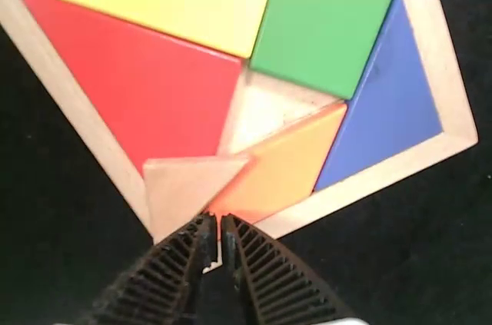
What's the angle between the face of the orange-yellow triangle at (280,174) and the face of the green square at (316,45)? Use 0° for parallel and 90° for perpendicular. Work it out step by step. Normal (right, down, forward): (0.07, 0.30, -0.95)
Other normal: (0.05, 0.26, -0.96)
Result: 3°.
